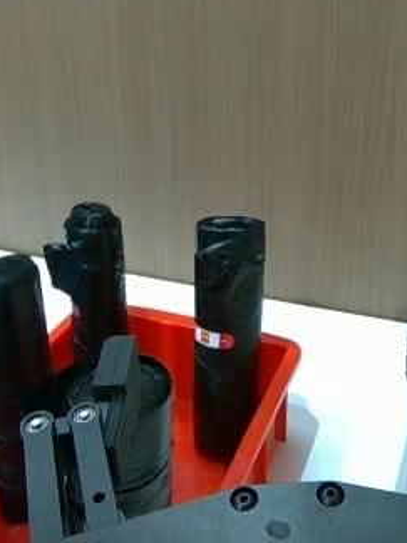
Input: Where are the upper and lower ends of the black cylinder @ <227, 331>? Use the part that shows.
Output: <234, 216> and <220, 458>
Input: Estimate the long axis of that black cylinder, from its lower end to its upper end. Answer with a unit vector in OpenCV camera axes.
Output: (0.04, -0.93, -0.36)
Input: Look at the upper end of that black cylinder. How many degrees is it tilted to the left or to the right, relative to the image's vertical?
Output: To the right by 3 degrees.
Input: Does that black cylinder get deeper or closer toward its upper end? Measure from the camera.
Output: Closer.
